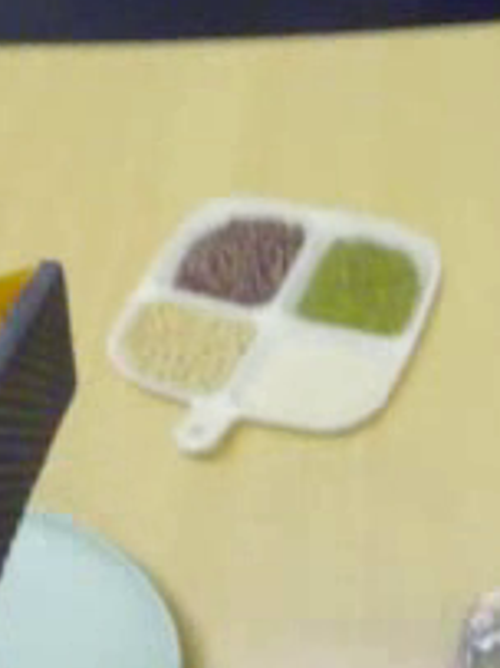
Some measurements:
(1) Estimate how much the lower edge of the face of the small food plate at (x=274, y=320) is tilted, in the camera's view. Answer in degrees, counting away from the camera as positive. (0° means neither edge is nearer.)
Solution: -33
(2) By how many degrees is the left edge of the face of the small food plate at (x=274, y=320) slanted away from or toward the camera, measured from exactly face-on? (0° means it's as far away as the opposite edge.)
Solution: away by 8 degrees
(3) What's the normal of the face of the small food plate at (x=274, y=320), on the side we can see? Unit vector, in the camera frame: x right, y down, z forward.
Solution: (-0.14, -0.53, -0.83)
